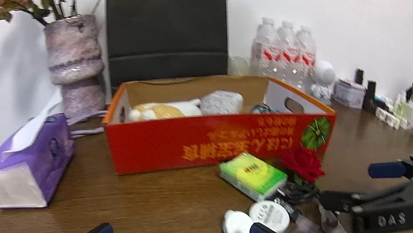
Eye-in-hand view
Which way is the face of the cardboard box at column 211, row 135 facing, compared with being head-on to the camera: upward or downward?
Down
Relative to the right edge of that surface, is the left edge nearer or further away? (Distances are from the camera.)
Nearer
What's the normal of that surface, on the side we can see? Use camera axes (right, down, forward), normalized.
(0.24, 0.40, -0.88)
